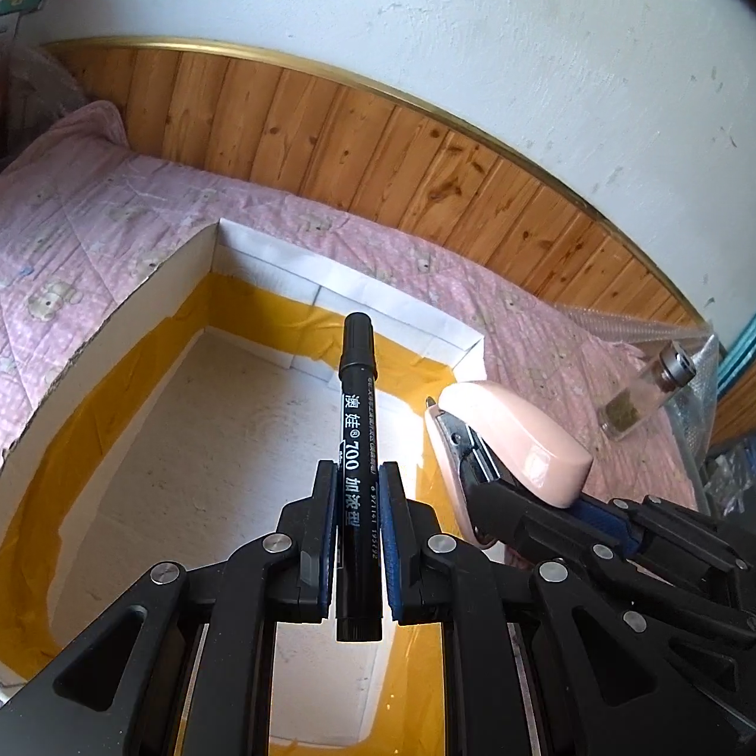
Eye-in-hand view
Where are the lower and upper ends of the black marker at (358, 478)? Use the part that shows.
(360, 642) and (356, 312)
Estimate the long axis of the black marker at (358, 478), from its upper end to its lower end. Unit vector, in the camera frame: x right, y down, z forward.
[0.04, 0.80, -0.59]
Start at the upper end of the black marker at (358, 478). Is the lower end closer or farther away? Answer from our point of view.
Closer.
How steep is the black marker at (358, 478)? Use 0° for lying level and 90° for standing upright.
2 deg.
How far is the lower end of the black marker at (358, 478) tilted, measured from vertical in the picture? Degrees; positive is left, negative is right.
-1
